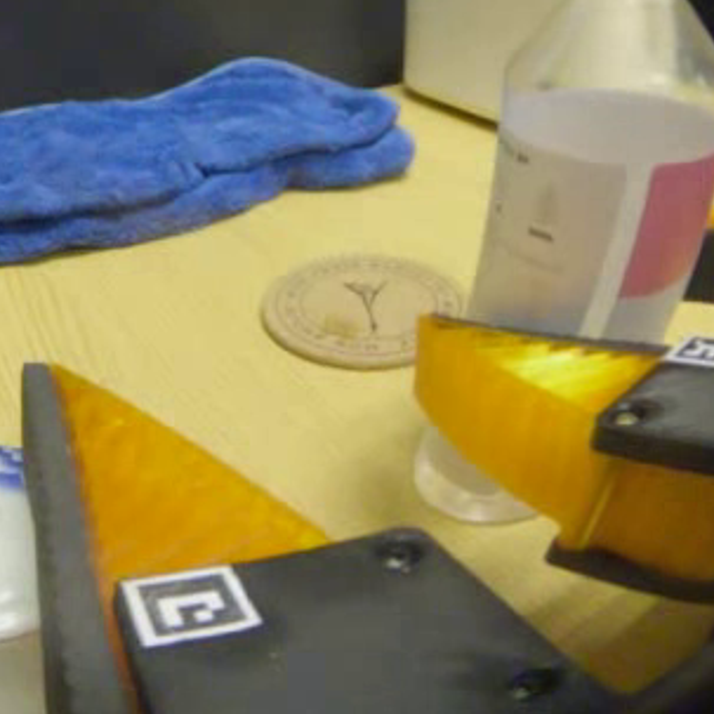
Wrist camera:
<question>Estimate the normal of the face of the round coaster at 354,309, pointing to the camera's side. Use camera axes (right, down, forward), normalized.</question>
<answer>(0.07, -0.80, -0.60)</answer>
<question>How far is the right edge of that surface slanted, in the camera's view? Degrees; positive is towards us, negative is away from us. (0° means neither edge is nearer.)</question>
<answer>-5</answer>
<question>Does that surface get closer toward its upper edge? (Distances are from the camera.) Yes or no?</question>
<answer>no</answer>
